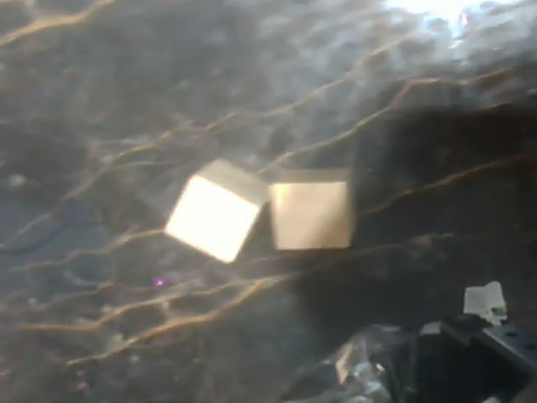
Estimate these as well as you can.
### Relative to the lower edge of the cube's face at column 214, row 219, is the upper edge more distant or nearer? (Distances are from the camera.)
Nearer

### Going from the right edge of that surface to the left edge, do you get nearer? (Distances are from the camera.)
No

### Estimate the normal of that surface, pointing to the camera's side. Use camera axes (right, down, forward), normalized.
(-0.23, 0.27, -0.93)

